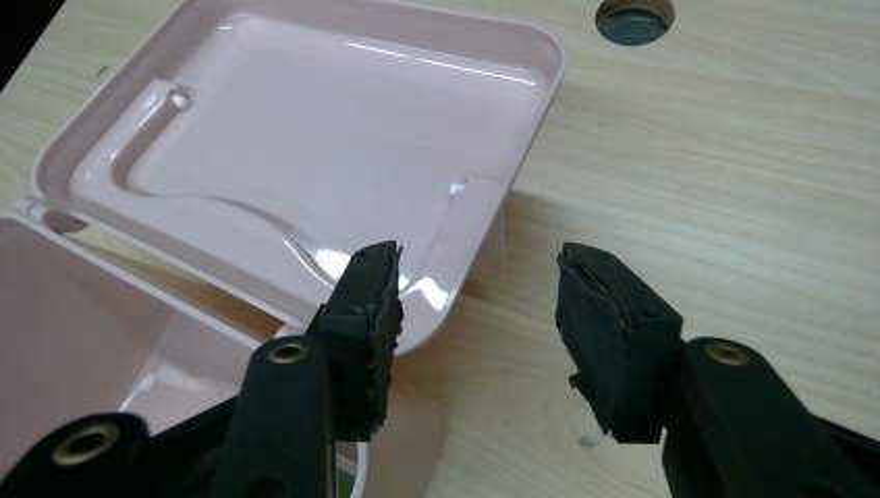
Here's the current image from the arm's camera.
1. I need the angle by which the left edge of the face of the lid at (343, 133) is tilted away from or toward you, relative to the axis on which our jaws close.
Away by 9°.
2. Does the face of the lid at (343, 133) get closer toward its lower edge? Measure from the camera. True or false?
True.
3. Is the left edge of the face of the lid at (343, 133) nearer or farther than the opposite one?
Farther.
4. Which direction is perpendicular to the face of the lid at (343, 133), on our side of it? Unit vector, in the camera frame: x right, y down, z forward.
(-0.15, -0.40, -0.91)
